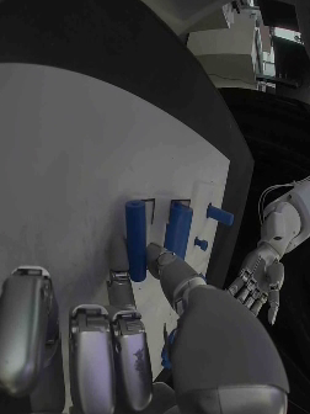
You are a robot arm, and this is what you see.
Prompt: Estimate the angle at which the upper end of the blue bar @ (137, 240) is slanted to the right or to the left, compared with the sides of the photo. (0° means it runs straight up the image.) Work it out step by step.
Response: Ends: upper (135, 200); lower (138, 281)
Result: To the left by 2°.

